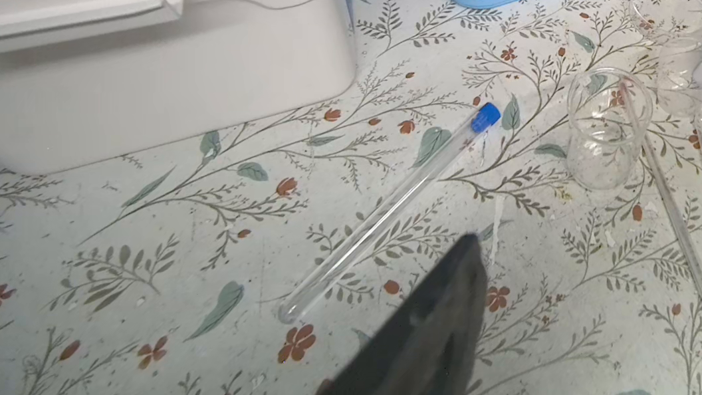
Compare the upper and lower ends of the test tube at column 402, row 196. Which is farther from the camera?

The upper end

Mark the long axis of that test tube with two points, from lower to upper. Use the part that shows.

column 280, row 320 and column 494, row 104

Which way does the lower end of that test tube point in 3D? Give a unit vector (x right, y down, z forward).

(-0.73, 0.68, -0.09)

